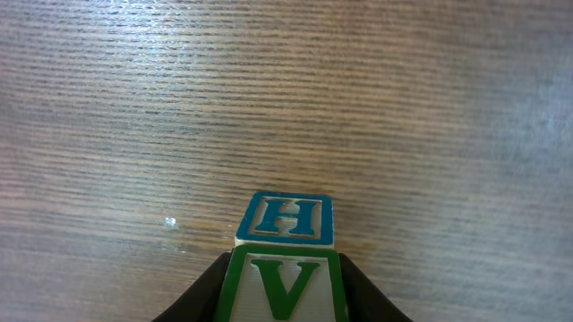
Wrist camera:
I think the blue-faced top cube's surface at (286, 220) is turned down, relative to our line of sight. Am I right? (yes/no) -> no
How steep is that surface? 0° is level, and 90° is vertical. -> 89°
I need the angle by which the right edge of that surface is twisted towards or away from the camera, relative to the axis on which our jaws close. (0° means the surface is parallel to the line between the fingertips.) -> 0°
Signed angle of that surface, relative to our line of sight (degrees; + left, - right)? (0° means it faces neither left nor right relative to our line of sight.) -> 0
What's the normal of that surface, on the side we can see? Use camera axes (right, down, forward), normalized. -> [0.00, -0.93, -0.37]
